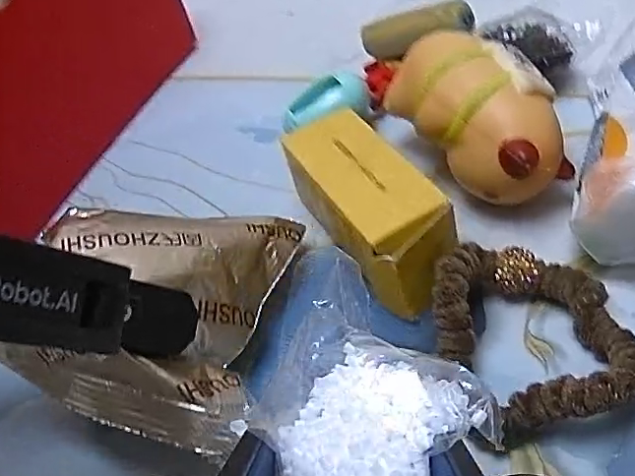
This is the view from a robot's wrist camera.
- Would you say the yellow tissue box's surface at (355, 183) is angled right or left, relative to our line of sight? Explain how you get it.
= Normal (right, down, forward): x=-0.28, y=-0.66, z=-0.69
Result: Left
